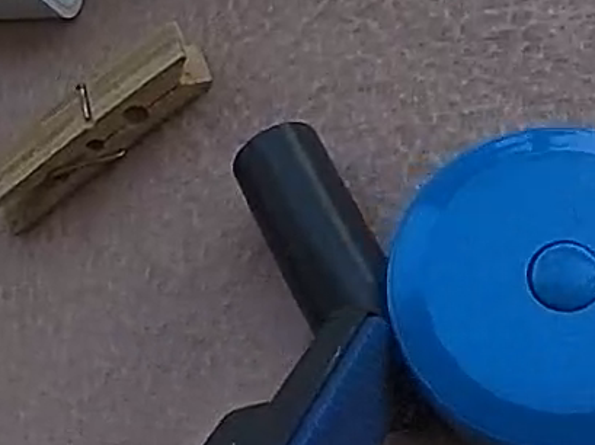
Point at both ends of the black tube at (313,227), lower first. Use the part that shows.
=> (365,323) and (265,130)
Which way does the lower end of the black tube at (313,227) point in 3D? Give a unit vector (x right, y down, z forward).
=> [0.41, 0.79, -0.46]
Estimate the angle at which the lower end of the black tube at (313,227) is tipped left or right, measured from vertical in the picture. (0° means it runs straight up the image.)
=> right by 27°
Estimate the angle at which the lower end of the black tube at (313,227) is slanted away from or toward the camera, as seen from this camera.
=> toward by 27°
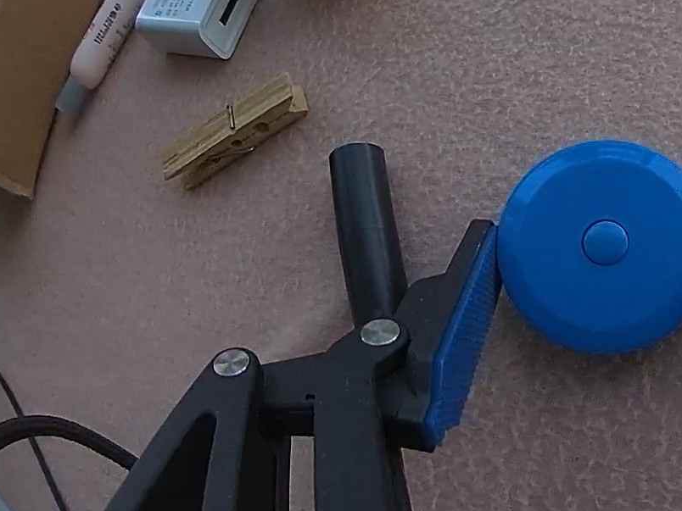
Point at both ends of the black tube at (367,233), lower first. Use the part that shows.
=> (384,322) and (356,143)
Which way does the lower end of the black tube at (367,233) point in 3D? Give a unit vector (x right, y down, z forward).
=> [0.12, 0.96, -0.24]
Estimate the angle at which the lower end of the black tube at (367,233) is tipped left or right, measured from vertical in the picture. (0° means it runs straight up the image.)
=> right by 9°
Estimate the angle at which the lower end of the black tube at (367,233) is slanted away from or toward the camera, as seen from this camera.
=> toward by 17°
